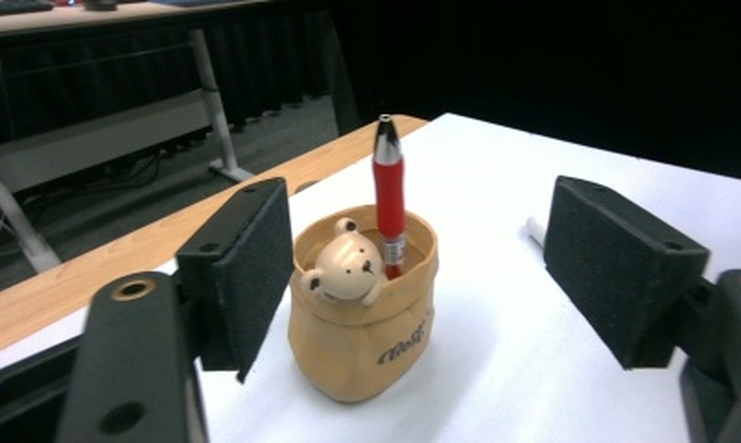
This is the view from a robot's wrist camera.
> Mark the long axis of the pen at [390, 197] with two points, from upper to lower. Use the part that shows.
[384, 115] and [396, 277]
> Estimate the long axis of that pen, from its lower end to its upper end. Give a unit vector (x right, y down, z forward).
x=-0.09, y=-0.70, z=-0.71
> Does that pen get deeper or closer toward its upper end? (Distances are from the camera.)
Closer
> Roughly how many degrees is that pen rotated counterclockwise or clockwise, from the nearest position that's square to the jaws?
4° counterclockwise
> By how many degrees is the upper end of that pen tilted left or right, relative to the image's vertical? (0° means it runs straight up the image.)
4° left
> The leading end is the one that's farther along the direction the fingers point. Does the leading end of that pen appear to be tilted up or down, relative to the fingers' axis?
Down
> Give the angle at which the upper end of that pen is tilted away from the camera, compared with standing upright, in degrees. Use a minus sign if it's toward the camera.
-11
